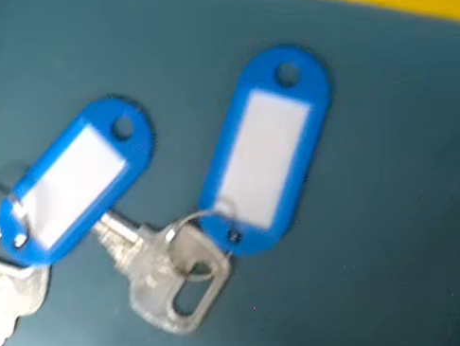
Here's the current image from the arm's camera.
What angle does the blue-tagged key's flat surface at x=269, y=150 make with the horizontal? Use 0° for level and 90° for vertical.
8 degrees.
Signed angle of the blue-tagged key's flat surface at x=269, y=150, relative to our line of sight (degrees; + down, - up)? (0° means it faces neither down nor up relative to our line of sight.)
-5
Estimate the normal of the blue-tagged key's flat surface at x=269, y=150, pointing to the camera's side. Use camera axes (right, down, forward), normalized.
x=-0.02, y=-0.05, z=-1.00
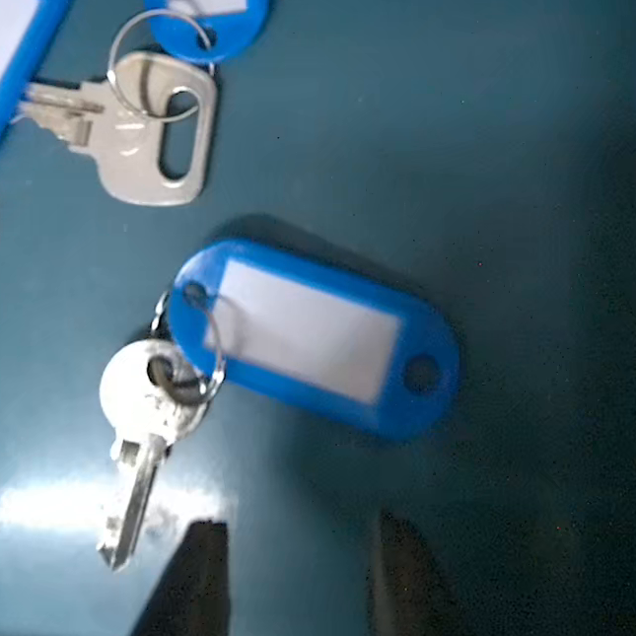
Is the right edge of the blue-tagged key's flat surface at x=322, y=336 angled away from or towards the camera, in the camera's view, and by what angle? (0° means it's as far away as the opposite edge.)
Towards by 6 degrees.
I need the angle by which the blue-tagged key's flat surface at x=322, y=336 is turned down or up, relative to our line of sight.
Down by 12 degrees.
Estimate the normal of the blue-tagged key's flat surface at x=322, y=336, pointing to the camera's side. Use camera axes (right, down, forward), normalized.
x=-0.11, y=0.18, z=-0.98
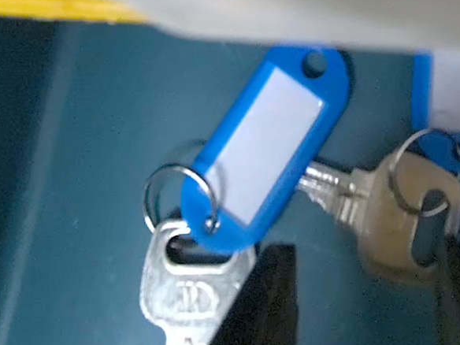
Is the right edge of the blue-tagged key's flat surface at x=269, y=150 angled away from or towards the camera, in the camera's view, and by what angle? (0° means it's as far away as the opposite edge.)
Towards by 13 degrees.
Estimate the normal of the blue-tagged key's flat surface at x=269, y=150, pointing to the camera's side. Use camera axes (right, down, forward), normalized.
x=-0.28, y=0.05, z=-0.96
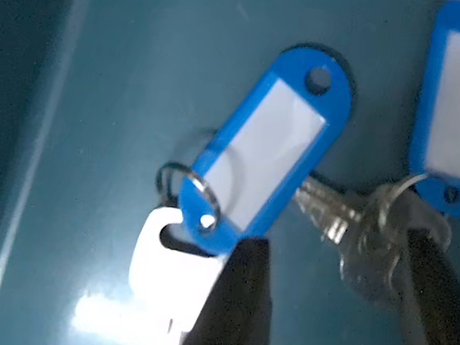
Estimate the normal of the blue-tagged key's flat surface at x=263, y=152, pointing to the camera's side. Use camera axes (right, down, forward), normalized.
x=-0.21, y=0.20, z=-0.96
